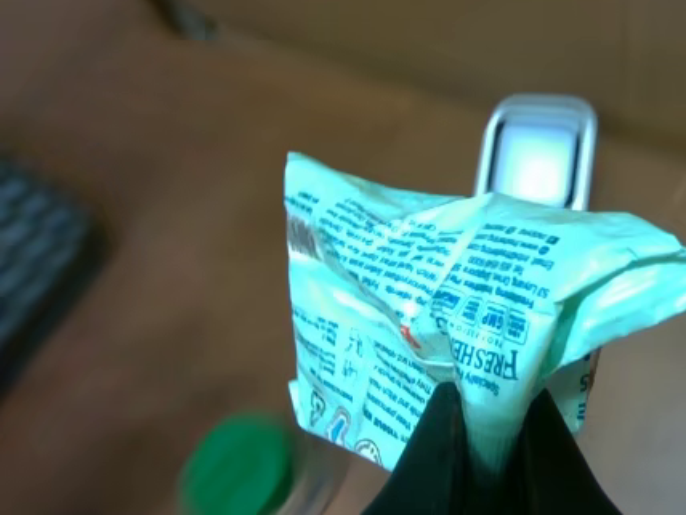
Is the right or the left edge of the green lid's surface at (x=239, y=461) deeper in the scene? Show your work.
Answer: Normal (right, down, forward): (-0.42, -0.43, -0.80)
Result: Left.
